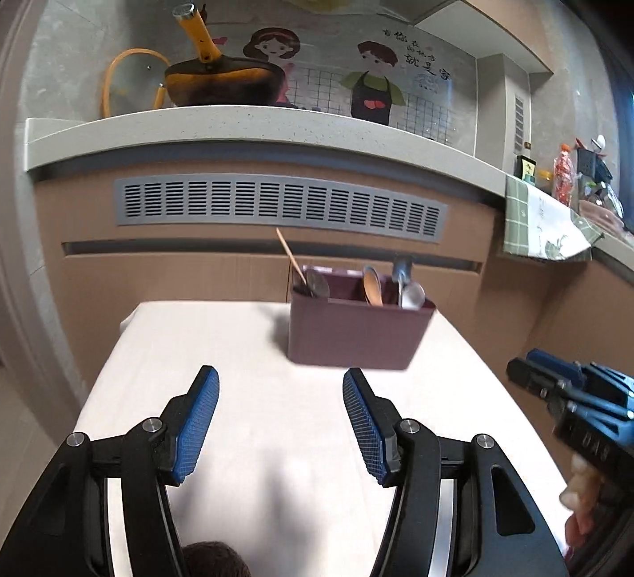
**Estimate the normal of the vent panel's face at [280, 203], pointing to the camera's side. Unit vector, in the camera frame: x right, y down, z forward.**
[0.21, 0.43, -0.88]

